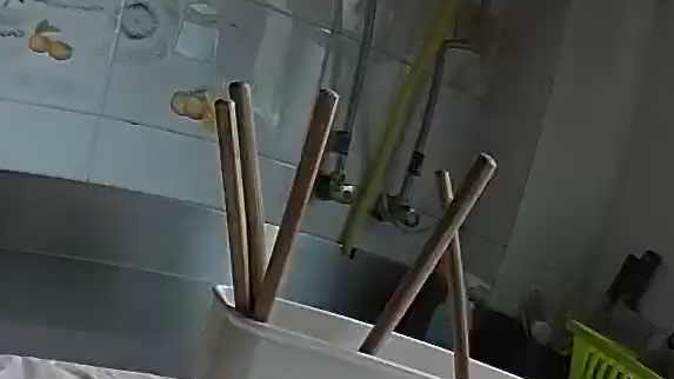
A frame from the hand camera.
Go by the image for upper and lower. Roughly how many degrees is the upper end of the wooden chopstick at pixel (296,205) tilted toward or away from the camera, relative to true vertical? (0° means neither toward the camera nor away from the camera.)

21° toward

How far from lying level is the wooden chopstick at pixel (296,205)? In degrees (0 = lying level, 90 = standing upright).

69°

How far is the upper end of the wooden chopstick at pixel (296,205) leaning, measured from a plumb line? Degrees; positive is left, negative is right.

-2

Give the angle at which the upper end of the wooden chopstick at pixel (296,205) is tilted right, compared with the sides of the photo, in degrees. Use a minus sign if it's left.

18

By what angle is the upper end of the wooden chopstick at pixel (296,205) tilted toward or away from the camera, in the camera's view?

25° toward

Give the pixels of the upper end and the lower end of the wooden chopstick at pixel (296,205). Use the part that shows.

(331,90) and (258,320)

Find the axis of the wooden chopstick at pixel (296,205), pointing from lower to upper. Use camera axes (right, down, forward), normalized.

[0.32, -0.87, -0.37]

